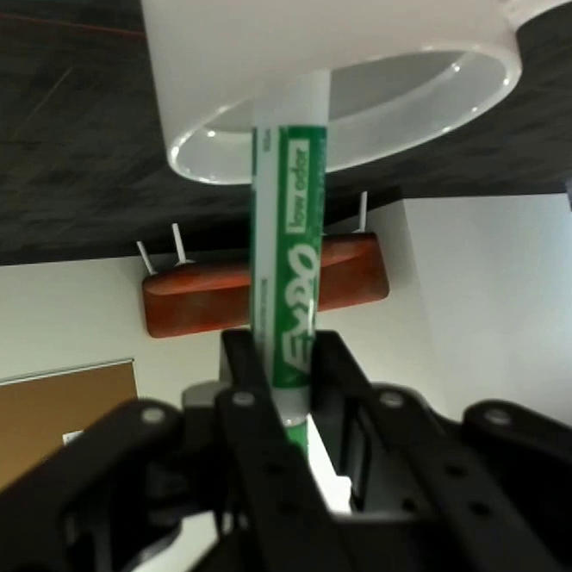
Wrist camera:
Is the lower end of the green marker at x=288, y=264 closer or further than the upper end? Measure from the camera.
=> Further.
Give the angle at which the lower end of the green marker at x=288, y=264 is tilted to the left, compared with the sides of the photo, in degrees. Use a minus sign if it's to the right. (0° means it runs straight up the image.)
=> 1
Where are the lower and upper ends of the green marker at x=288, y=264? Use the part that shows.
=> x=285, y=448 and x=291, y=73
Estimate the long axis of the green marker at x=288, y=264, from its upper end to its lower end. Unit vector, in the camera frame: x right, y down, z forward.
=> (-0.01, 0.95, 0.30)
